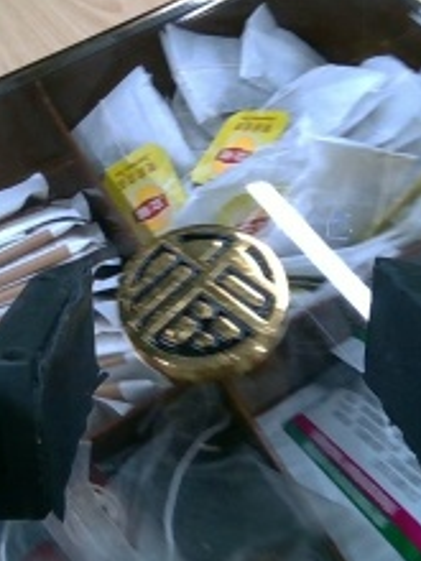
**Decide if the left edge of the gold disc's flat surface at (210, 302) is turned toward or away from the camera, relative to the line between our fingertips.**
away from the camera

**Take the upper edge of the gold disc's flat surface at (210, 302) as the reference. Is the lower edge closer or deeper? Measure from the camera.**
closer

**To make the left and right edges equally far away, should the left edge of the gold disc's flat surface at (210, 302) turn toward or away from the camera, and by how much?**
turn it 7 degrees toward the camera

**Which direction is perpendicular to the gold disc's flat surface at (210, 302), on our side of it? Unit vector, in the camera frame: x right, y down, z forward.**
[-0.11, -0.54, -0.84]

